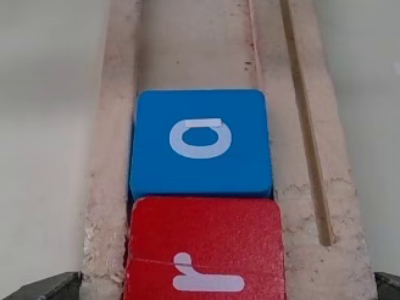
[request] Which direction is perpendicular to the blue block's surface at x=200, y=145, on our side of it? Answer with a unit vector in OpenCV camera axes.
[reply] [0.03, -0.65, -0.76]
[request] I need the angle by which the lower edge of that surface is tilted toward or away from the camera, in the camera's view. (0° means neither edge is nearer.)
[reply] toward by 41 deg
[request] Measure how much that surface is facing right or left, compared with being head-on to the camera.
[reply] right by 2 deg
